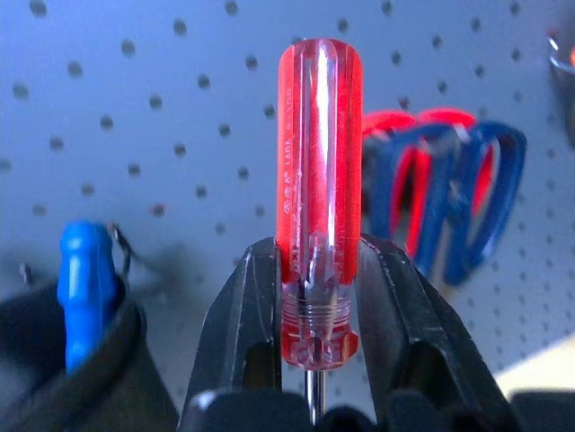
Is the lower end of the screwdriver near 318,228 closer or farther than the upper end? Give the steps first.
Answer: Ends: lower 319,423; upper 315,39
Axis, upper to lower (right, down, forward): x=0.02, y=0.99, z=0.12
Result: Farther
